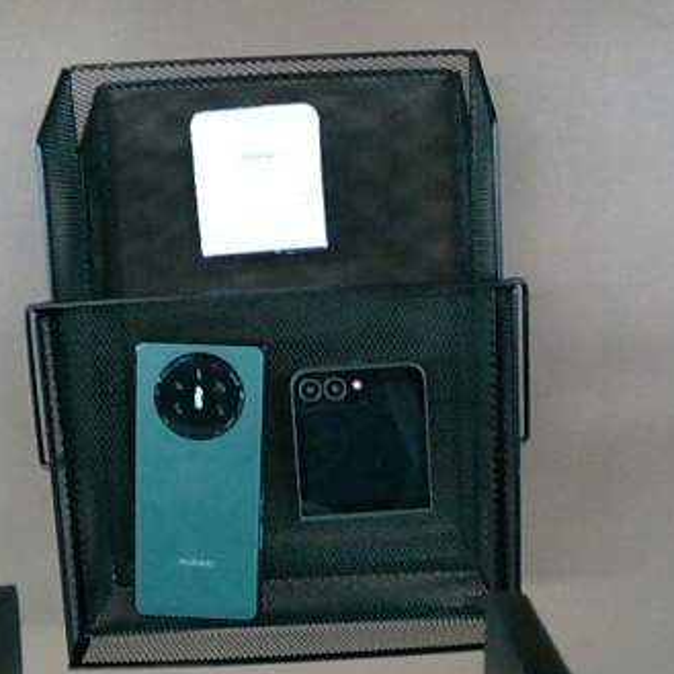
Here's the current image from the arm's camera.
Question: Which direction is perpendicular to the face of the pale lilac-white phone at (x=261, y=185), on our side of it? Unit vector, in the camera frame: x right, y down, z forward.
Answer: (0.06, 0.17, -0.98)

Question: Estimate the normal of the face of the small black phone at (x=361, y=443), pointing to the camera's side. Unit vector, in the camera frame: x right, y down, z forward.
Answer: (-0.01, 0.12, -0.99)

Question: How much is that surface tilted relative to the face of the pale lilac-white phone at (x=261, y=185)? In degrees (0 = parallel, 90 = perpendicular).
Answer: 5 degrees.

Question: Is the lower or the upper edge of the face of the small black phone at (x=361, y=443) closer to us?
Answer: The upper edge.

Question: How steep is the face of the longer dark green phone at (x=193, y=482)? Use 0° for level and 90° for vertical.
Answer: 2 degrees.

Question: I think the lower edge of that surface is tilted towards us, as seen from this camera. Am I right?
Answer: No.

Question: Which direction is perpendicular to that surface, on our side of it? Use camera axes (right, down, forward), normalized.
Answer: (0.00, 0.14, -0.99)

